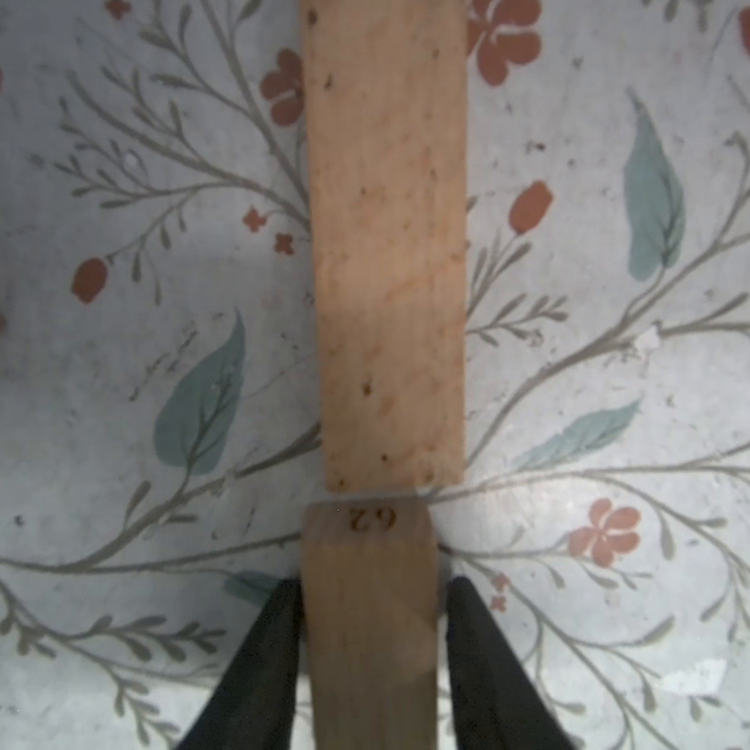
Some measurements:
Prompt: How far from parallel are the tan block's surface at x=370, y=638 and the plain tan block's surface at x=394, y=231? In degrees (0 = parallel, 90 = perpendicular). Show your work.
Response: Normal (right, down, forward): (0.06, 0.20, -0.98)
Other normal: (0.10, 0.25, -0.96)
Result: 4 deg

